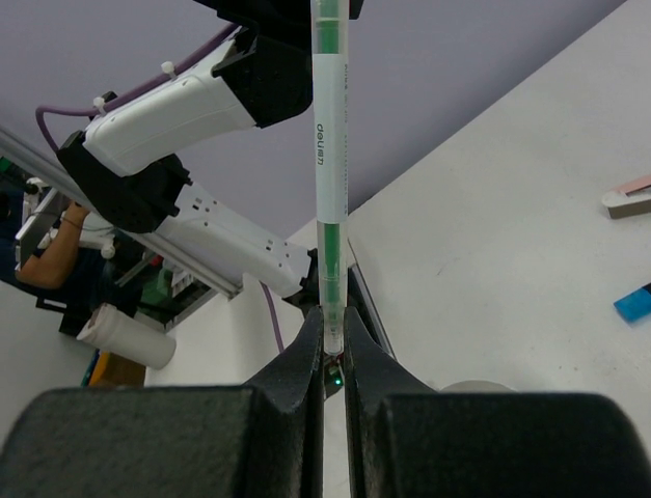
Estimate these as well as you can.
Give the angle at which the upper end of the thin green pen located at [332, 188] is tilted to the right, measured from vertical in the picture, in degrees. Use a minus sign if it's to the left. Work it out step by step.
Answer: Ends: upper [327, 0]; lower [336, 354]
Result: -1
